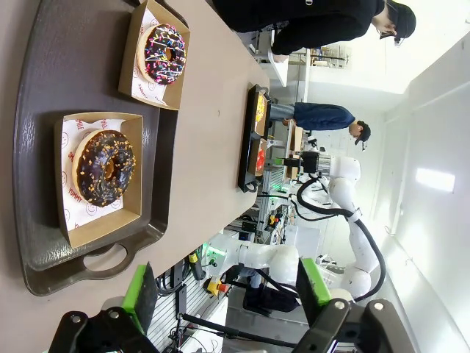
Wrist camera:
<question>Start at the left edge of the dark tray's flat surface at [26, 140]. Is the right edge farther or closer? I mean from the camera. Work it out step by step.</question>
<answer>Normal (right, down, forward): (0.94, 0.15, -0.31)
Result: farther</answer>
